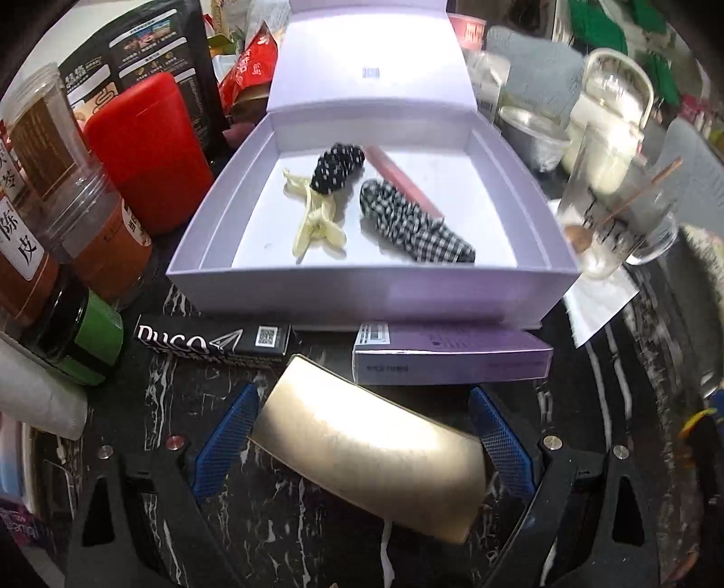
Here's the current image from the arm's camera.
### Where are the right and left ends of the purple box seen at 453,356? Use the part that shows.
552,352 and 352,355

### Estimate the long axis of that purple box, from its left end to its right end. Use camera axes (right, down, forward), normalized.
x=1.00, y=0.01, z=-0.05

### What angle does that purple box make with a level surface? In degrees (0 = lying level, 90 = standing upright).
1°

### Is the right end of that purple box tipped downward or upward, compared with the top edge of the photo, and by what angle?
1° up

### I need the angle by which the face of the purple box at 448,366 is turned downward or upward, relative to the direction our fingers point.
2° up

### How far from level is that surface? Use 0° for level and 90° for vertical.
42°

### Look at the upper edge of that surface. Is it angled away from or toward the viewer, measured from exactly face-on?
Toward

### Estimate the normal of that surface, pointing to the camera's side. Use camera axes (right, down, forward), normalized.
x=-0.07, y=0.18, z=-0.98

